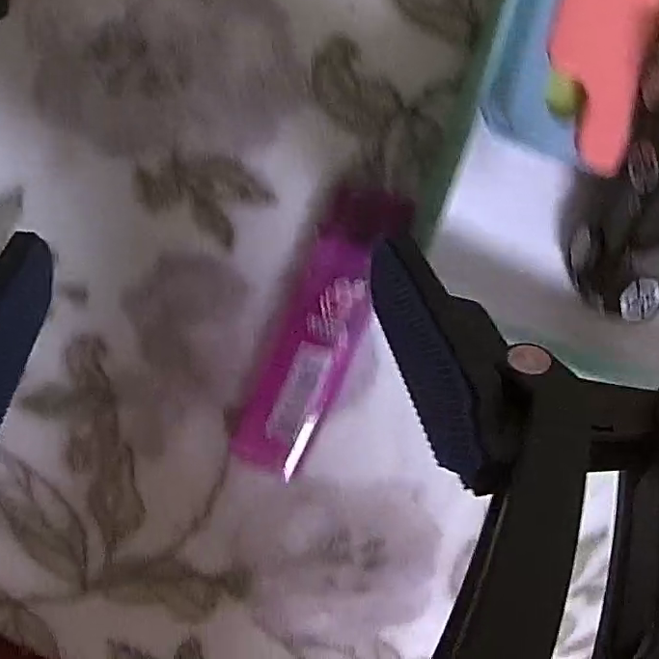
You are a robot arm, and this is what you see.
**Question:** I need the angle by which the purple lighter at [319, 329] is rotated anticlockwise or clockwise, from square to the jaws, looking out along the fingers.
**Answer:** clockwise by 20°

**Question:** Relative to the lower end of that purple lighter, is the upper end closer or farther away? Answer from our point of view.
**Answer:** closer

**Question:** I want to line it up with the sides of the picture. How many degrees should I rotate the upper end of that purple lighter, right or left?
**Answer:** turn it left by 21°

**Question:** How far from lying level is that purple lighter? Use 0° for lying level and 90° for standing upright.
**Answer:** 1°

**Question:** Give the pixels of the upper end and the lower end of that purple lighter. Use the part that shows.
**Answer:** [370, 185] and [259, 469]

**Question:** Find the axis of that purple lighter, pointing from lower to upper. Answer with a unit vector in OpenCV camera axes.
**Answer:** (0.33, -0.91, -0.23)

